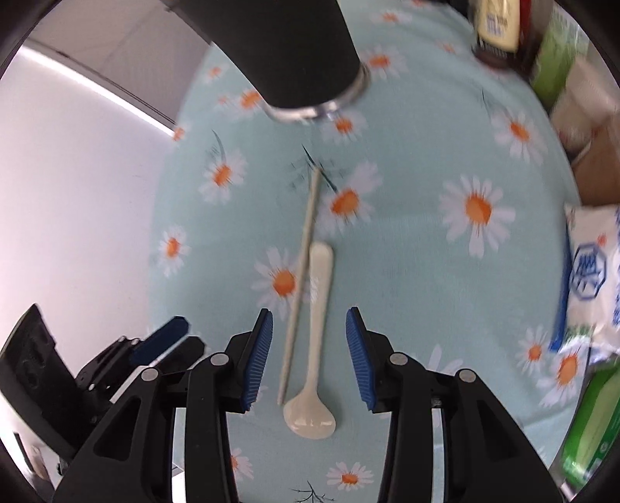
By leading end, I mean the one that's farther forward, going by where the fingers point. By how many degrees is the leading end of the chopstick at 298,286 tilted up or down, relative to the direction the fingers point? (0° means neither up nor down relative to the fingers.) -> up by 70 degrees
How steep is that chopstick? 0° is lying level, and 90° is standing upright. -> 0 degrees
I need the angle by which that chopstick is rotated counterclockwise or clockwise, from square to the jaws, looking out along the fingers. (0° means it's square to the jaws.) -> clockwise by 9 degrees
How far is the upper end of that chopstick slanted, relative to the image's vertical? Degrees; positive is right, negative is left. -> 9
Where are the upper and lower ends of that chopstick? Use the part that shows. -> 318,166 and 280,405
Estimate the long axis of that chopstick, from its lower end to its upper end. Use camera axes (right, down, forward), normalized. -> (0.15, -0.98, 0.12)
